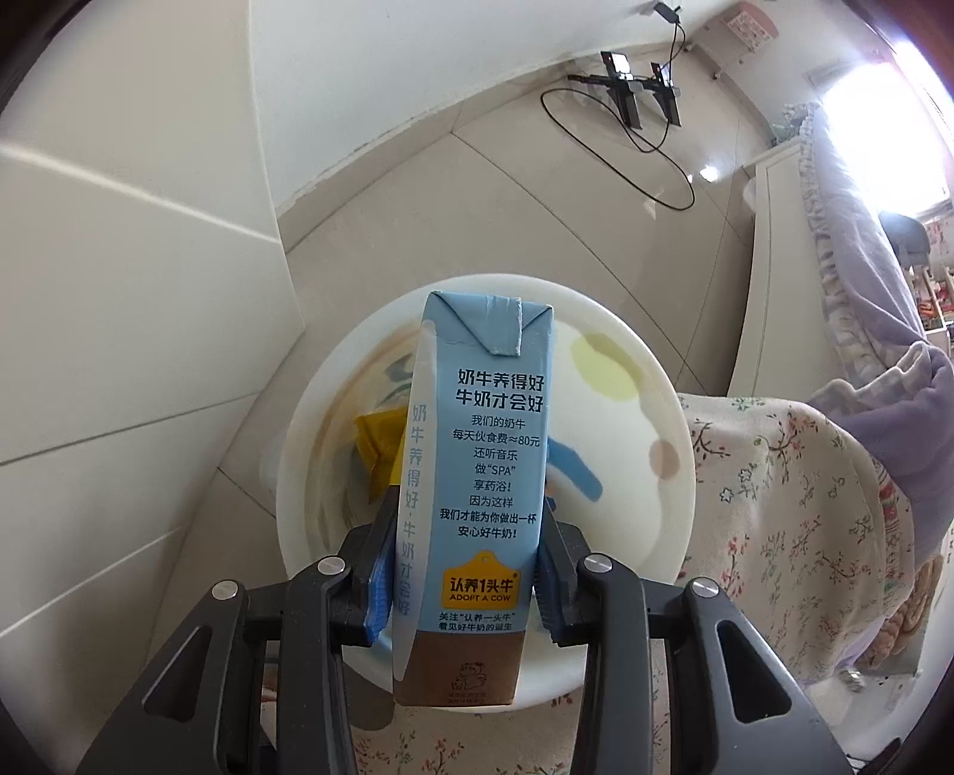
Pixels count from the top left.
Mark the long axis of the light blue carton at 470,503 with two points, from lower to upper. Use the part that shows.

450,709 and 488,293

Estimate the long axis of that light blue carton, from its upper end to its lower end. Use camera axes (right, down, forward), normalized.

(-0.08, 0.99, -0.14)

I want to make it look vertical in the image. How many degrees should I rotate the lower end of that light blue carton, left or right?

Turn it right by 5°

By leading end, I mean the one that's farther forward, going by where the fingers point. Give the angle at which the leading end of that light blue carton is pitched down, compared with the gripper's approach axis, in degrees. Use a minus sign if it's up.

-69

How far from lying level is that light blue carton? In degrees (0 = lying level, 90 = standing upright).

1°

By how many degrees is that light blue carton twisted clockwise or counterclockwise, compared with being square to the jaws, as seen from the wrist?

Clockwise by 5°

